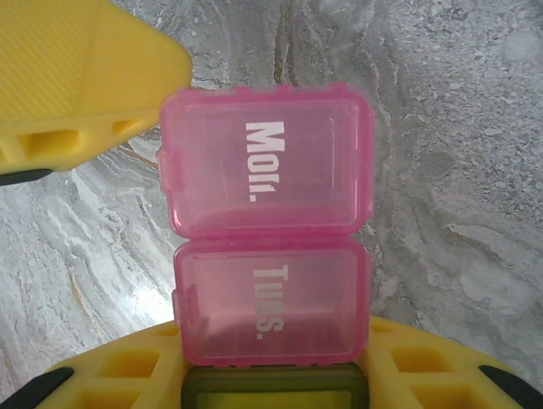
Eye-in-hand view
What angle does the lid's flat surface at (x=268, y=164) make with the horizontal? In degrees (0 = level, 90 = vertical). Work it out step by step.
Normal (right, down, forward): [-0.02, 0.20, -0.98]
Up: [-0.25, -0.08, -0.96]
Result: 21 degrees

